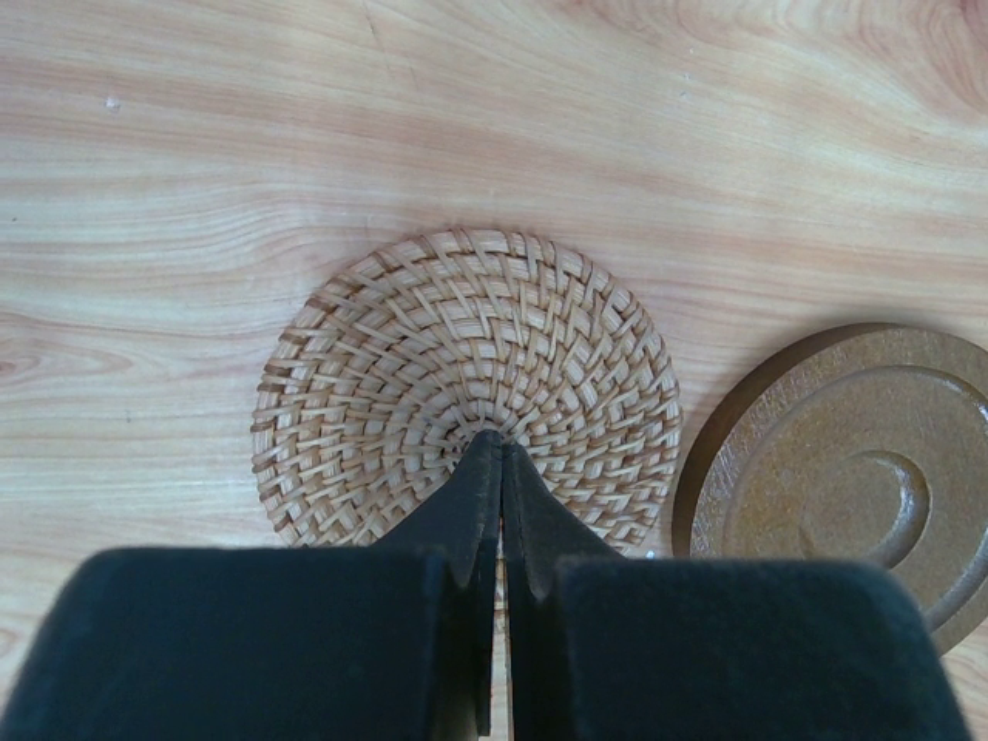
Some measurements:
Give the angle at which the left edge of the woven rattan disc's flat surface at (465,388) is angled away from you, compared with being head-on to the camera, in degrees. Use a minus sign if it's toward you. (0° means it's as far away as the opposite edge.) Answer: -6
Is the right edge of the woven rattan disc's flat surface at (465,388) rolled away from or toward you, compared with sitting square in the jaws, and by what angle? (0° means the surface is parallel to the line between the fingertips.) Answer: Away by 10 degrees
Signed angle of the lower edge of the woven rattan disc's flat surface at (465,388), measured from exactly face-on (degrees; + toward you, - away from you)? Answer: -15
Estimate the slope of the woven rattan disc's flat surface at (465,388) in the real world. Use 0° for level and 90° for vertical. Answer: 1 degree
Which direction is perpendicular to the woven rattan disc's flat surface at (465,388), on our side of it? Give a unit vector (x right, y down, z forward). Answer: (0.15, 0.24, -0.96)
